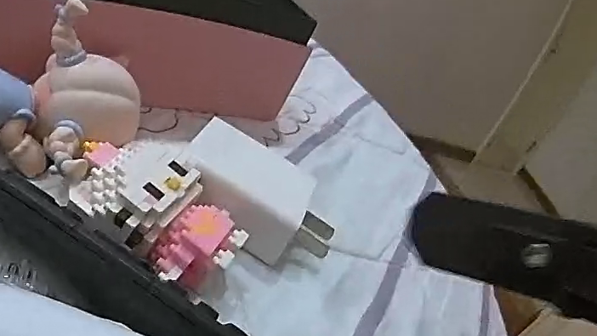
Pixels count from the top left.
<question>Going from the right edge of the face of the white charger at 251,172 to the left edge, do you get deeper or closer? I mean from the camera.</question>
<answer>closer</answer>
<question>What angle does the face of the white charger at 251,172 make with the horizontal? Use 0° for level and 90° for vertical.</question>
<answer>1°</answer>
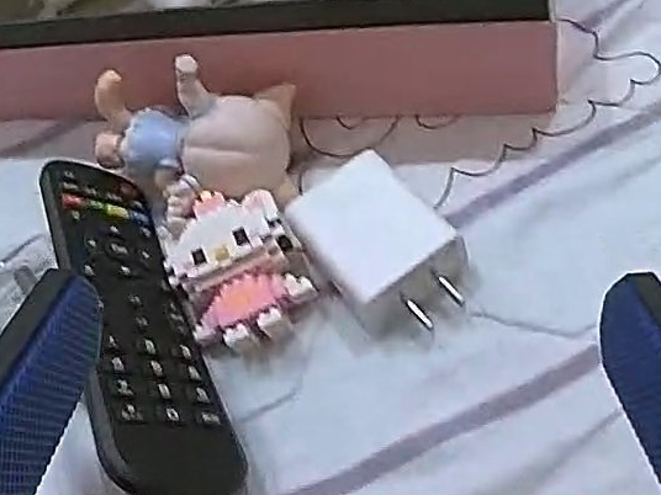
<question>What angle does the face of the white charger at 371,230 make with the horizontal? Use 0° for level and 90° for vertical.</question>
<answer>1°</answer>
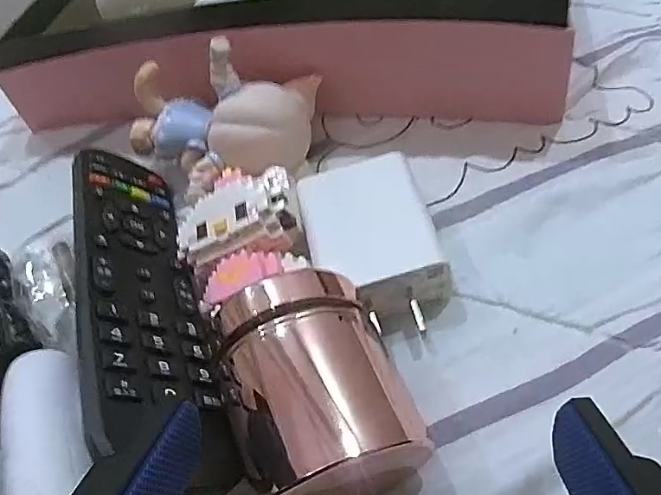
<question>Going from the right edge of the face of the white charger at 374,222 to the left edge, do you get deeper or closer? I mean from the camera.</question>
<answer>deeper</answer>
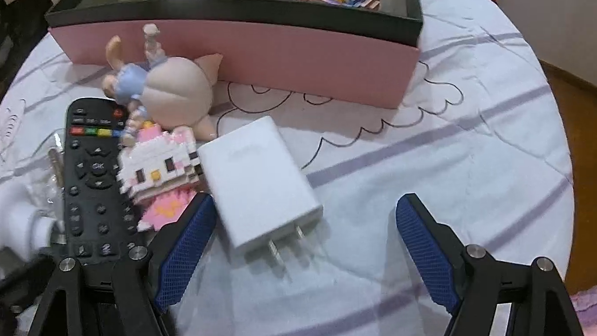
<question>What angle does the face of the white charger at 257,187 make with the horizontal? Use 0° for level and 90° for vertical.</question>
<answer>1°</answer>
